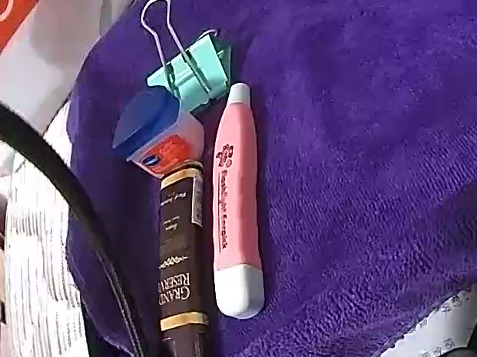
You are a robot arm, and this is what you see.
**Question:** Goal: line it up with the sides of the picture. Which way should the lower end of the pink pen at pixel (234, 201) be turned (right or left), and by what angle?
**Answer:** Turn it left by 1 degree.

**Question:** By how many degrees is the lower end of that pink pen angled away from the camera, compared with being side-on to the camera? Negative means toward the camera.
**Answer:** -30

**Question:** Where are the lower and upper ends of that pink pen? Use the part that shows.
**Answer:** (242, 319) and (240, 83)

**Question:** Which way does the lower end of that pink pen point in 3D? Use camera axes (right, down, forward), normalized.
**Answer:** (-0.02, 0.86, -0.51)

